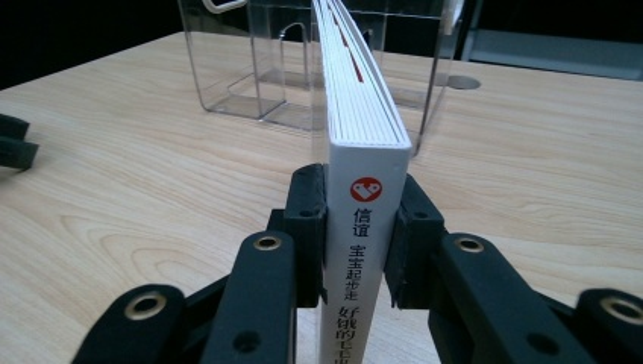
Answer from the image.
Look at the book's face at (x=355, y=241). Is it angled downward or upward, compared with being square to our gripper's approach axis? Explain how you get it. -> Normal (right, down, forward): (0.02, 0.53, -0.85)
Fingers: (-0.01, -0.31, 0.95)
Result: Down.
